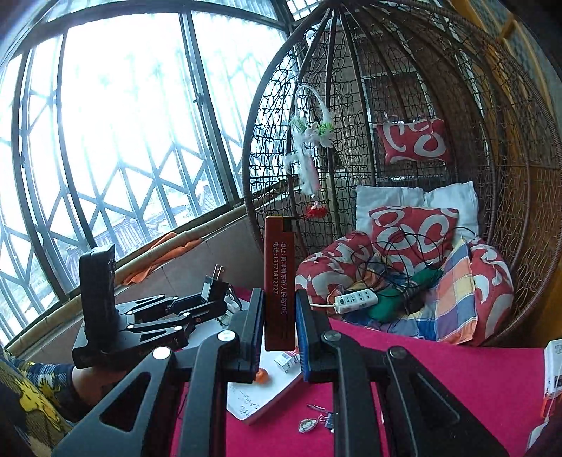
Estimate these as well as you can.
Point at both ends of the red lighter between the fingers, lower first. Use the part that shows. (280, 351) and (278, 215)
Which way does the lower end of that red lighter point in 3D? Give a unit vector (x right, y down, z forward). [0.01, 0.98, -0.17]
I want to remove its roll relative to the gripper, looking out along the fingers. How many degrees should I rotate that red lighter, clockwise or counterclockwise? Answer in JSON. {"turn": "CW", "degrees": 1}
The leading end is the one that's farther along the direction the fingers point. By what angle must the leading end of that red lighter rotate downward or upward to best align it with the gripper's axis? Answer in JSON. {"turn": "down", "degrees": 67}
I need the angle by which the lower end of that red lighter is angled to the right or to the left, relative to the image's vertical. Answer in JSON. {"direction": "right", "degrees": 1}
